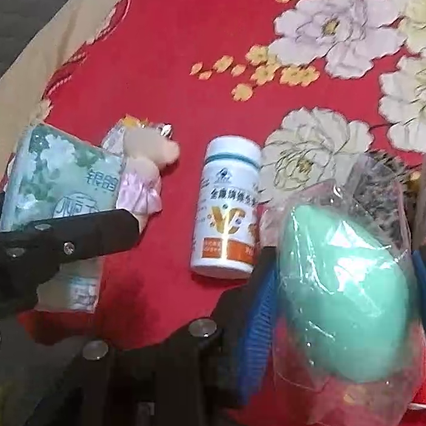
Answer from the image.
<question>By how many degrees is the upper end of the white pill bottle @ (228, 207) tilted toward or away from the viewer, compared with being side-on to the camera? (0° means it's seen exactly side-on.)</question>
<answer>22 degrees away from the viewer</answer>
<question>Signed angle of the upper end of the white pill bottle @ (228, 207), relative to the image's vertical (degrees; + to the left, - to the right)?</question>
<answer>-5</answer>
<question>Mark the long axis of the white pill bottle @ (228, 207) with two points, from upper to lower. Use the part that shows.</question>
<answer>(235, 135) and (223, 279)</answer>
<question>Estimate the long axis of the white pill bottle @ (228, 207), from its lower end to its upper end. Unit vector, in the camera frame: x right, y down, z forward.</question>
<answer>[0.10, -0.93, 0.35]</answer>
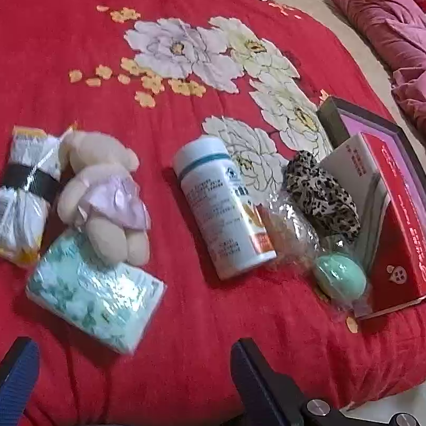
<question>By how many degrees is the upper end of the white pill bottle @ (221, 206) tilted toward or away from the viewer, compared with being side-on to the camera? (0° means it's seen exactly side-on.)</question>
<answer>15 degrees away from the viewer</answer>
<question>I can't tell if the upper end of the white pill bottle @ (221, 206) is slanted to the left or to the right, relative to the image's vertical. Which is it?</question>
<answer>to the left</answer>
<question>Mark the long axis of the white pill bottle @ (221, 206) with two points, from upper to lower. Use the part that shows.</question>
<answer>(192, 141) and (246, 272)</answer>
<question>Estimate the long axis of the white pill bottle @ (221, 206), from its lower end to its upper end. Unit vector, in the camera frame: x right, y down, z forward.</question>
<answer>[-0.36, -0.90, 0.24]</answer>
